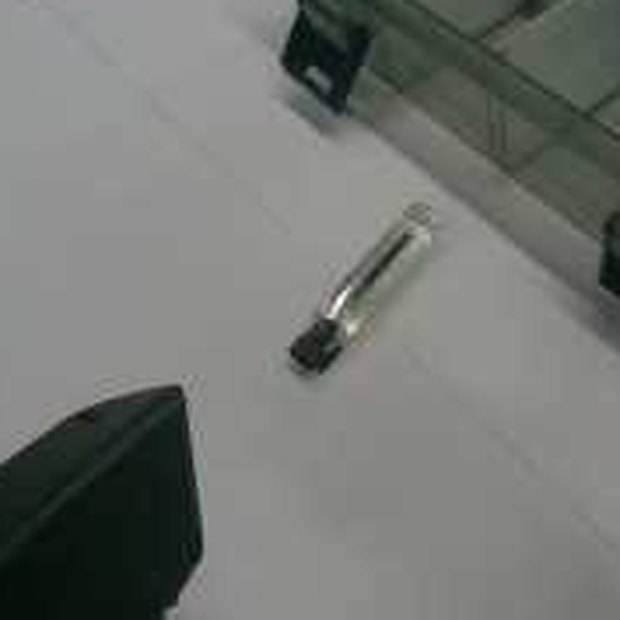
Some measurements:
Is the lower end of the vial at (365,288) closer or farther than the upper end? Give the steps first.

Ends: lower (300,366); upper (431,209)
Axis, upper to lower (right, down, forward): [-0.61, 0.73, -0.32]
Result: Closer

